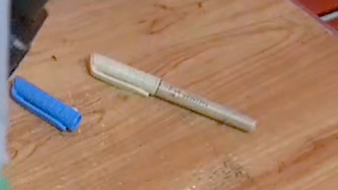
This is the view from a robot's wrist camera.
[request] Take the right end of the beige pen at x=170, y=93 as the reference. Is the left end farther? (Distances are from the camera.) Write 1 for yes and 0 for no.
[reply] 0
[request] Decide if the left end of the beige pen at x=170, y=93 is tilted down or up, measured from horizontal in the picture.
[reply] up
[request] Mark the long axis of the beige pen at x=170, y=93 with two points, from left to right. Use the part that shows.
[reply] x=88, y=62 and x=255, y=126
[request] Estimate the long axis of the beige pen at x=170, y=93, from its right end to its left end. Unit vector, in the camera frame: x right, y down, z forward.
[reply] (-0.92, -0.37, -0.15)
